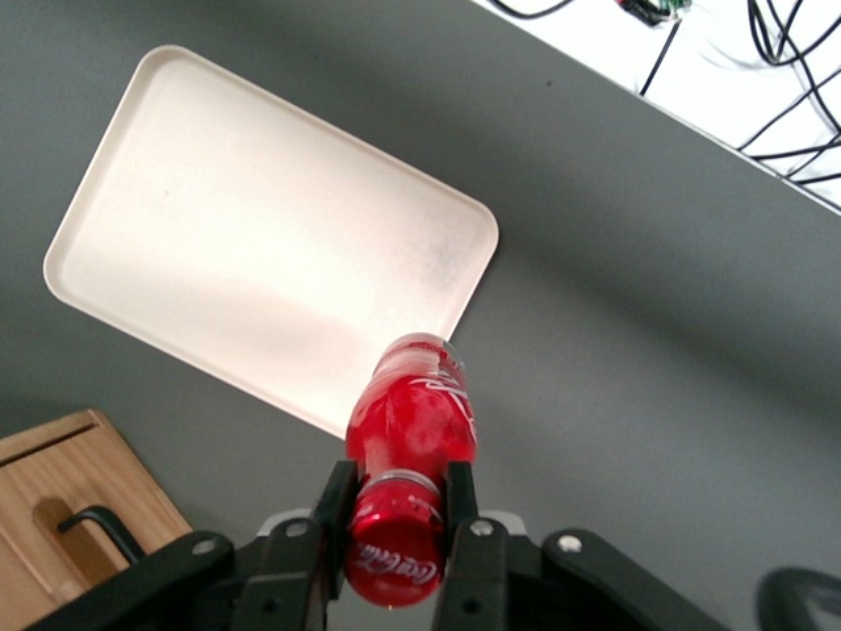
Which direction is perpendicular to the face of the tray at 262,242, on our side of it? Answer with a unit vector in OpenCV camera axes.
(0.02, 0.05, -1.00)
